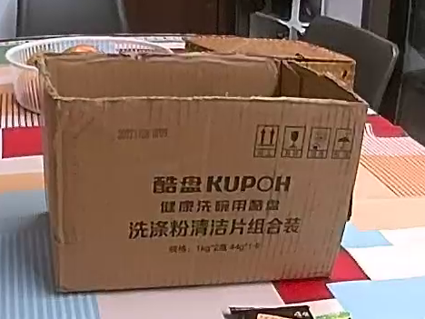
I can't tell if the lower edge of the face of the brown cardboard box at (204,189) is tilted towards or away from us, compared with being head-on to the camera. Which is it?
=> Away.
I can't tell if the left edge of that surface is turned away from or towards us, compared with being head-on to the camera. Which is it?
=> Towards.
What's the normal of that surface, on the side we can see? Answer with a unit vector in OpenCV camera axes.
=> (0.29, 0.39, -0.87)
